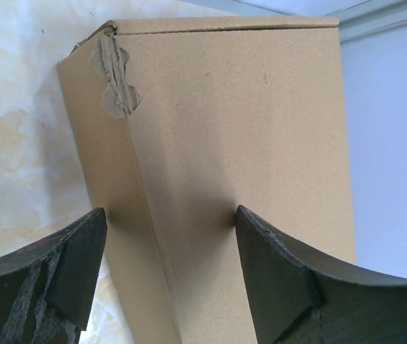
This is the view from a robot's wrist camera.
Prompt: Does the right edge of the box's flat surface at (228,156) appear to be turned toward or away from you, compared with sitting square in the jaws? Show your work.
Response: Normal (right, down, forward): x=0.62, y=0.11, z=-0.77
Line between the fingertips: x=0.99, y=0.01, z=0.10
Result: Away.

